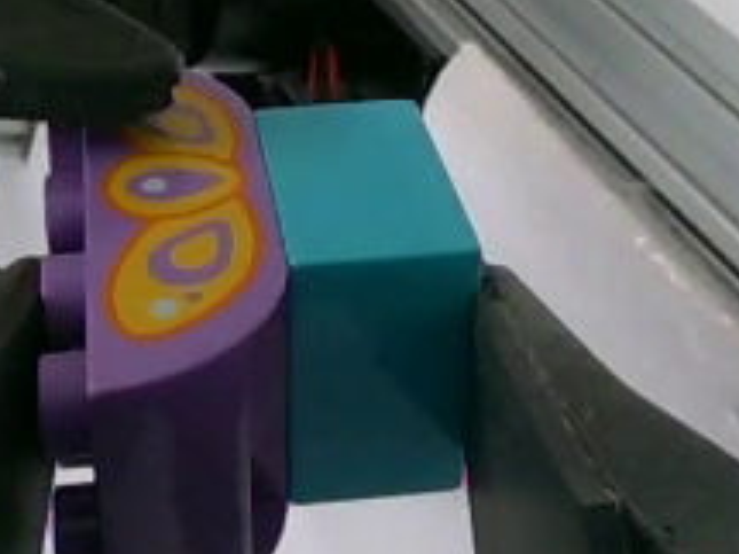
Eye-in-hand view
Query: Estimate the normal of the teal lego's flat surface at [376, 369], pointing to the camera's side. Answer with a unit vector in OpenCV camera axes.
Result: (0.18, 0.50, -0.85)
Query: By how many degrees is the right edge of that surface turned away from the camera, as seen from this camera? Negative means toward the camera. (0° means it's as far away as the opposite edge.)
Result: 13
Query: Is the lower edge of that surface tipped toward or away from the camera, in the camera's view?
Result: Away from the camera
